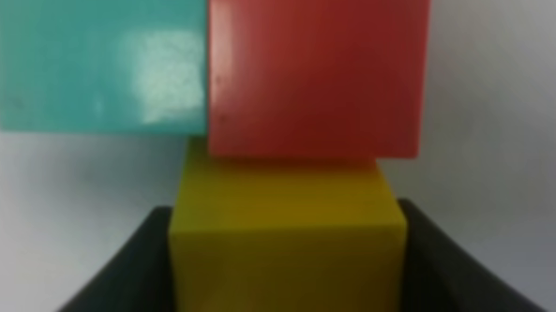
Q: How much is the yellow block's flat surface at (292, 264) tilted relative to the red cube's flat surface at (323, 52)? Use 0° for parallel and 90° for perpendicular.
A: 7°.
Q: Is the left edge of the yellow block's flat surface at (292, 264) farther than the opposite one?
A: No.
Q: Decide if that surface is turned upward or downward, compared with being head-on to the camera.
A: Down.
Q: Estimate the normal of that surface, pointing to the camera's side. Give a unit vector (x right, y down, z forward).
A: x=0.10, y=0.37, z=-0.92
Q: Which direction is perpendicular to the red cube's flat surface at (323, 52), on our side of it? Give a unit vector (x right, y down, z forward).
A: x=0.02, y=0.28, z=-0.96
